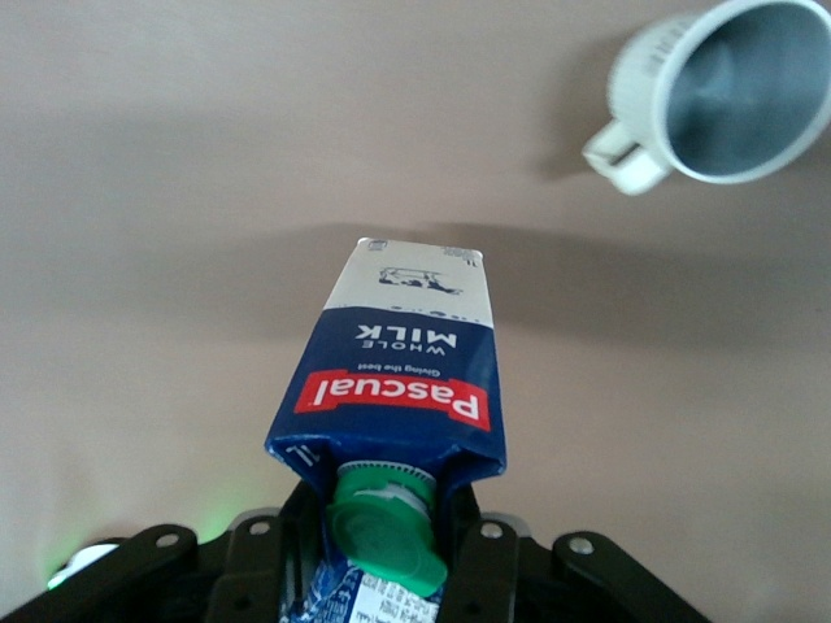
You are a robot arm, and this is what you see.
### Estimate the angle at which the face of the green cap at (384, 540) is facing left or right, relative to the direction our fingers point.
left by 16 degrees

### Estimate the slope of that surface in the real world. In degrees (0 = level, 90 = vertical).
12 degrees

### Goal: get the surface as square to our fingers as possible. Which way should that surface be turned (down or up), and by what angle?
turn it up by 19 degrees

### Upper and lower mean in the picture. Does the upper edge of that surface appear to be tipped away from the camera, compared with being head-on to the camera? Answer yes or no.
no

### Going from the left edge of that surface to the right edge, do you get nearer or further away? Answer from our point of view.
nearer

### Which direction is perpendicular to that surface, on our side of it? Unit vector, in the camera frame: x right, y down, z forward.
[-0.27, 0.39, -0.88]

